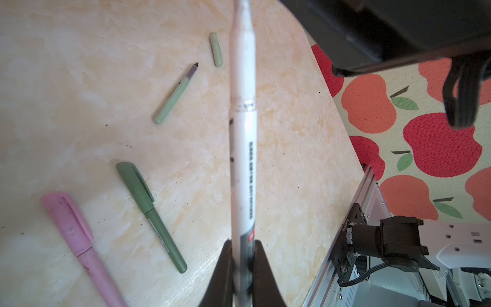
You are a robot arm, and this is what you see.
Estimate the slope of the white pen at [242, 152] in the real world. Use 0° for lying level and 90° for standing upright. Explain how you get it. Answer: Ends: upper [242, 0]; lower [243, 306]
Axis, lower to upper (right, down, forward): (0.00, -0.95, -0.31)
Up: (0.59, -0.22, -0.78)
Result: 27 degrees
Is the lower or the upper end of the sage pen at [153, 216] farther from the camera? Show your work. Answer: Ends: lower [184, 272]; upper [122, 161]
Axis, upper to lower (right, down, forward): (0.45, 0.88, 0.13)
Result: the lower end
